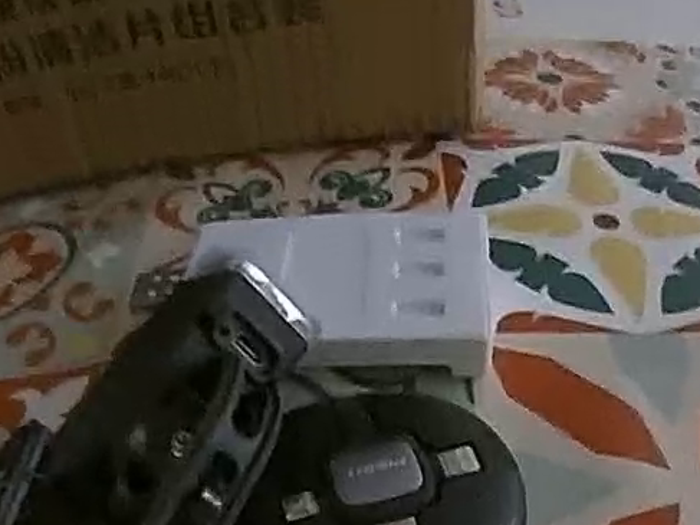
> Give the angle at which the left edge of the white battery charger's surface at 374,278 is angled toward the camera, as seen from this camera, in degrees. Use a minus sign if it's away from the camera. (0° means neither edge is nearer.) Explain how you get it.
Normal (right, down, forward): [-0.10, -0.77, -0.63]
Result: -7
